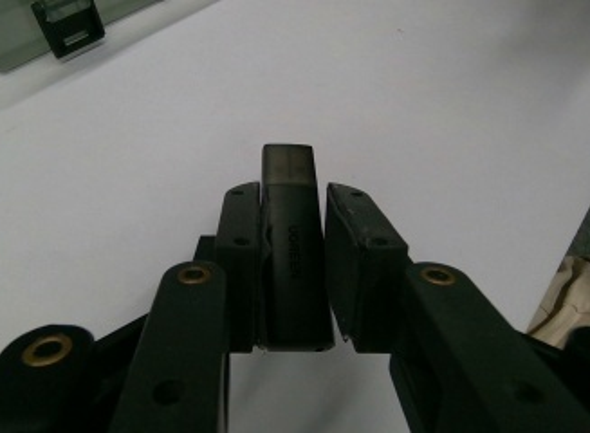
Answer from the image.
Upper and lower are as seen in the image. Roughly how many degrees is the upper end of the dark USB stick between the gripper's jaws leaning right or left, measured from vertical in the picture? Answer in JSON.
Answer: {"direction": "left", "degrees": 2}
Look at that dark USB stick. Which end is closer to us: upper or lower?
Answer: lower
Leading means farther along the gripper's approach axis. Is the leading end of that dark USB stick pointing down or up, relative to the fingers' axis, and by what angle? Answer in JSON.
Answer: {"direction": "up", "degrees": 41}
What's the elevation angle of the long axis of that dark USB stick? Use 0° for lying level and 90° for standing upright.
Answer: 1 degree
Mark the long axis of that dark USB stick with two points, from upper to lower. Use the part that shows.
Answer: x=288, y=144 and x=297, y=349
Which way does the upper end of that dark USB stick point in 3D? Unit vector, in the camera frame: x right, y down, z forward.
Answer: x=-0.04, y=-0.85, z=0.52
